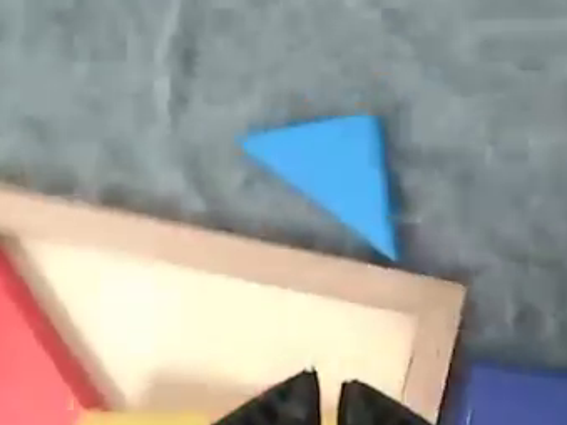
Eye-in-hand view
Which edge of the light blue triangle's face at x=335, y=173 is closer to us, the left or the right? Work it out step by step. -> Normal (right, down, forward): (-0.23, -0.07, -0.97)
Result: right
